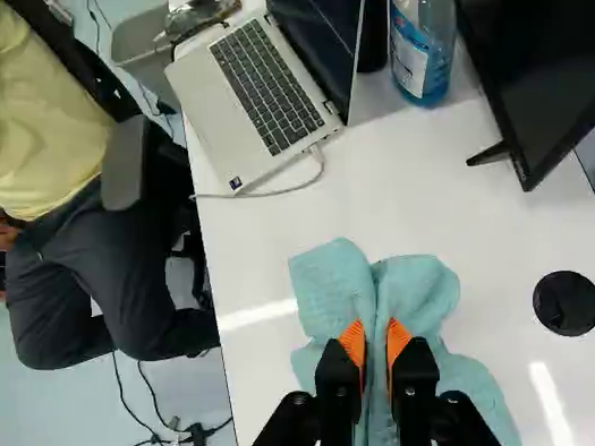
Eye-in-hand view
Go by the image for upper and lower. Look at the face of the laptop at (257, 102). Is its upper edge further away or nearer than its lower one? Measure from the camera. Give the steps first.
Normal (right, down, forward): (-0.36, -0.35, -0.86)
Result: Further away

